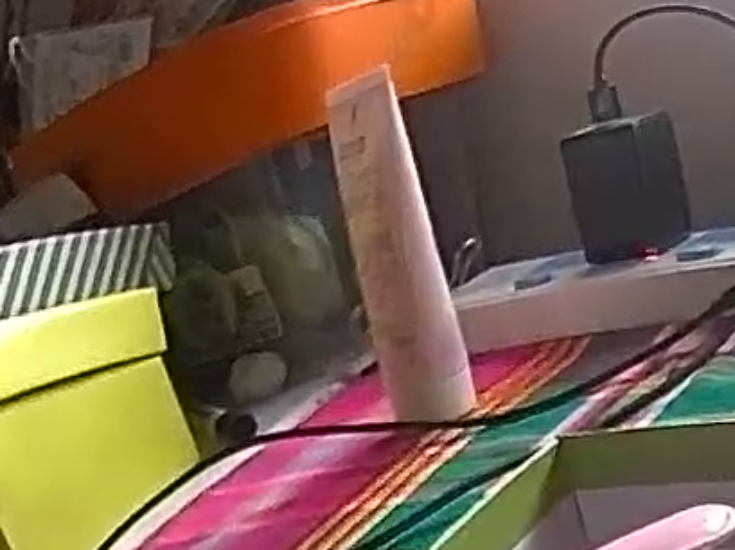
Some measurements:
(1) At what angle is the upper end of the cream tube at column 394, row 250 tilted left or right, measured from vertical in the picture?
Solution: 14° left
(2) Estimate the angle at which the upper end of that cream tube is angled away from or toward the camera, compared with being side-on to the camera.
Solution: 3° toward the camera
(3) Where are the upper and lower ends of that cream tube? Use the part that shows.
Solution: column 353, row 76 and column 442, row 425
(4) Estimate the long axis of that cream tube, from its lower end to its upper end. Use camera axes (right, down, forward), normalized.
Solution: (-0.30, -0.95, -0.06)
